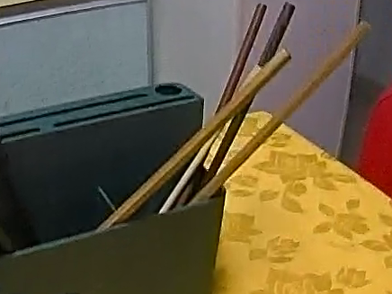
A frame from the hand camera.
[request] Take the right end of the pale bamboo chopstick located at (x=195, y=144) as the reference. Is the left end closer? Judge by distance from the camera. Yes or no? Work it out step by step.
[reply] Ends: left (x=101, y=234); right (x=286, y=51)
Axis, right to left (right, down, forward): (-0.68, 0.66, 0.32)
Result: No
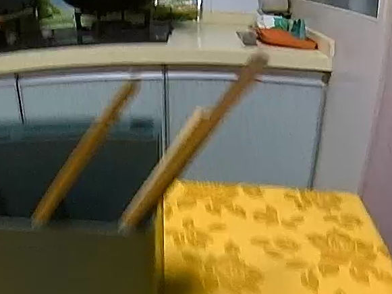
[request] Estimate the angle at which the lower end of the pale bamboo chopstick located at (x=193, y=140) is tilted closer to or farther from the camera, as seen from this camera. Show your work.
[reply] Ends: lower (x=119, y=226); upper (x=267, y=55)
Axis, upper to lower (right, down, forward): (-0.65, 0.75, 0.06)
Result: 3° farther from the camera
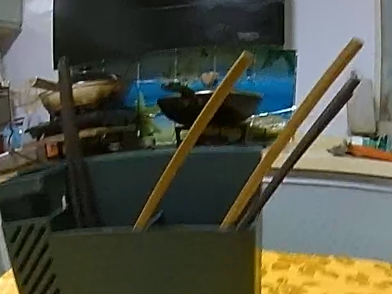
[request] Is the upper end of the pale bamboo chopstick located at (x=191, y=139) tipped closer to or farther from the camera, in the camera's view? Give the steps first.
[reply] Ends: upper (x=250, y=53); lower (x=137, y=230)
Axis, lower to upper (right, down, forward): (0.46, -0.76, -0.46)
Result: Closer to the camera
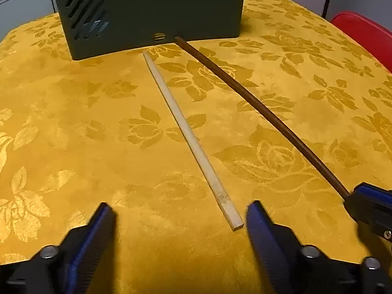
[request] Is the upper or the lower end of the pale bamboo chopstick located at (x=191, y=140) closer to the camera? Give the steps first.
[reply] Ends: lower (x=238, y=228); upper (x=143, y=52)
Axis, upper to lower (right, down, forward): (0.39, 0.73, -0.56)
Result: The lower end
